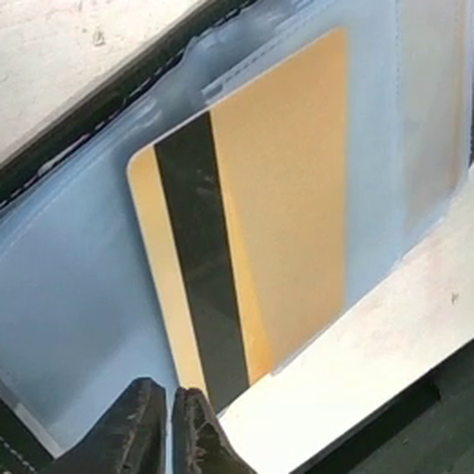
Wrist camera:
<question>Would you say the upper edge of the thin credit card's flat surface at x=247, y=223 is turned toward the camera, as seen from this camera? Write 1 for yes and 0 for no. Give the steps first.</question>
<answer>Normal (right, down, forward): x=0.68, y=0.43, z=-0.59
Result: 1</answer>
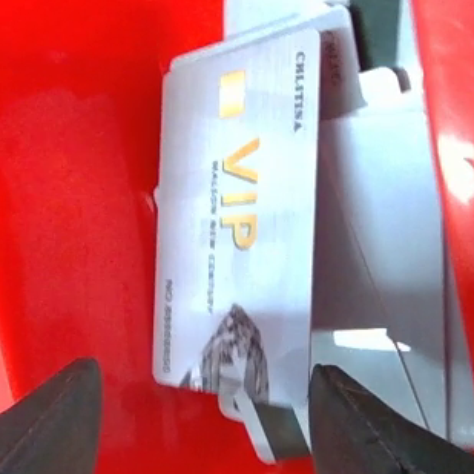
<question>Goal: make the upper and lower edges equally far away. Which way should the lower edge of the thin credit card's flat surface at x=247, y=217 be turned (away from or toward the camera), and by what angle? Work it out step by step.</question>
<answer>Normal (right, down, forward): x=-0.57, y=0.12, z=-0.81
Result: turn it 7 degrees toward the camera</answer>
